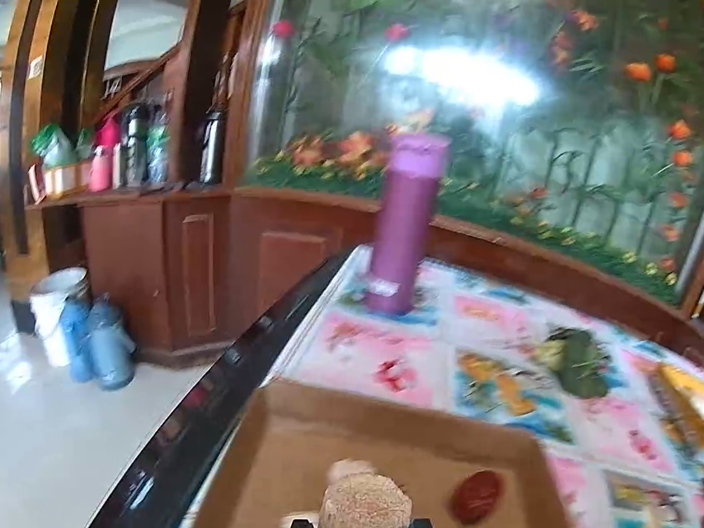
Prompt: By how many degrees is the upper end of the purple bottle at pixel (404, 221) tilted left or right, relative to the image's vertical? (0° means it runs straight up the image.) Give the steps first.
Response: Ends: upper (424, 131); lower (384, 313)
Result: right by 12°

